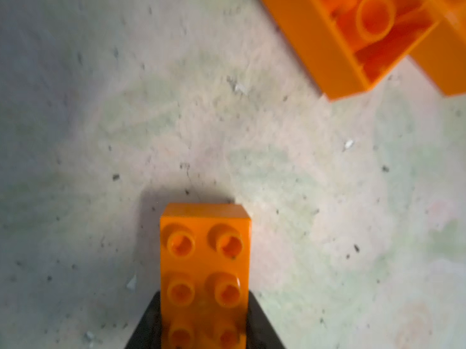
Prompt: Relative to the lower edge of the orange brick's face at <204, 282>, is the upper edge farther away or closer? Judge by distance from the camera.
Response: Closer

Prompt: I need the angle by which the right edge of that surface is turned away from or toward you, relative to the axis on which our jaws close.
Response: Toward me by 3°

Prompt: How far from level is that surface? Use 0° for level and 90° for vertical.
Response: 11°

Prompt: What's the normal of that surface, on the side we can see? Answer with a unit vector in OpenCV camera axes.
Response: (0.09, 0.09, -0.99)

